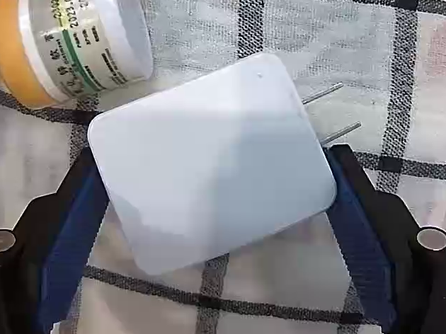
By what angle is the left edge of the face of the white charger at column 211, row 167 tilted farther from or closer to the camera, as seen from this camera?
Farther from the camera by 2 degrees.

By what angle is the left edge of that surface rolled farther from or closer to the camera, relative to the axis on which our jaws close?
Farther from the camera by 2 degrees.

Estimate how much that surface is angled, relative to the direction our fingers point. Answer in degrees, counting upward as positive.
31

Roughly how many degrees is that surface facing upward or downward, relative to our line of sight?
0 degrees.

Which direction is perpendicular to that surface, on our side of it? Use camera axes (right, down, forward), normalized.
x=-0.01, y=0.01, z=-1.00

